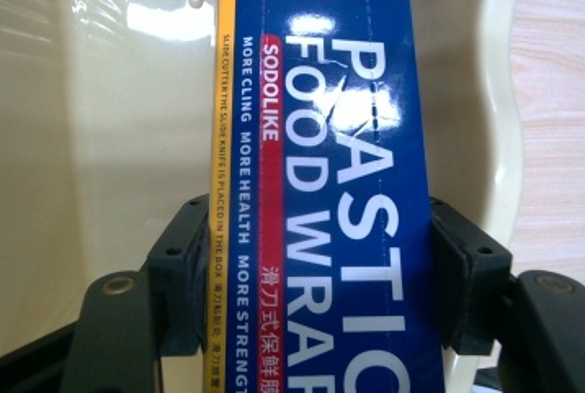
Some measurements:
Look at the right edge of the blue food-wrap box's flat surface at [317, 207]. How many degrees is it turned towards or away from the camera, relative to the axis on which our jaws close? Away by 4°
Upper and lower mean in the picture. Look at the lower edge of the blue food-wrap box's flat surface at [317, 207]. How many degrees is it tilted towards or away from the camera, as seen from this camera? Towards by 7°
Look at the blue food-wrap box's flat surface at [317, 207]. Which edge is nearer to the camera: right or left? Left
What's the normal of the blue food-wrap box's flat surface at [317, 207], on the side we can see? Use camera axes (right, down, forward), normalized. (0.11, -0.14, -0.98)
